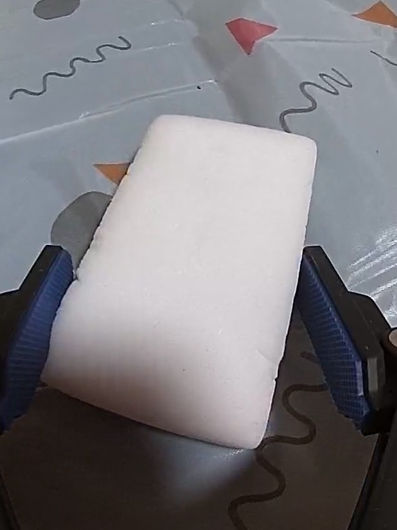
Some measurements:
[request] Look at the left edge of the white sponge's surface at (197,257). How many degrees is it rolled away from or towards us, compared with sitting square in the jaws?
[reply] away by 3 deg
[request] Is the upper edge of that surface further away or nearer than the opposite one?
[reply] further away
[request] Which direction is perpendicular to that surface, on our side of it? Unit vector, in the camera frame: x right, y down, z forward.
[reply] (-0.01, -0.47, -0.88)
